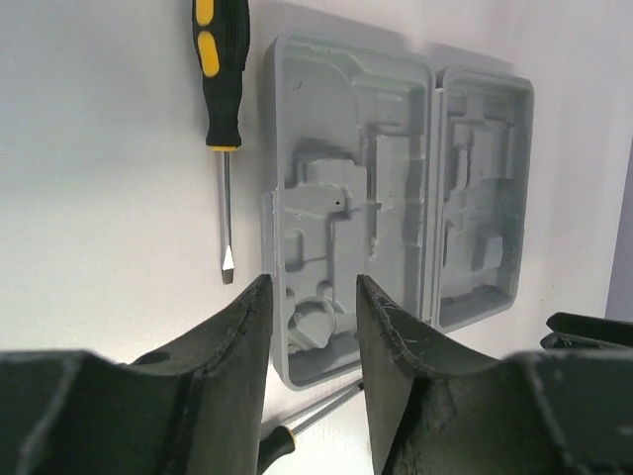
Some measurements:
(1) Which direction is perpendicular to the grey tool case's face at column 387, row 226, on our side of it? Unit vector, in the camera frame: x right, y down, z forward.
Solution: (0.54, 0.07, -0.84)
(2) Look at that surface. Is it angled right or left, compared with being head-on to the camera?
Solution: Right.
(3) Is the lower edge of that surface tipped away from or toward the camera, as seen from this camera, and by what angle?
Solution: Away by 4 degrees.
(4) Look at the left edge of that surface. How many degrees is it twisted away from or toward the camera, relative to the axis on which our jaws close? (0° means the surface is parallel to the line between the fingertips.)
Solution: Toward by 33 degrees.
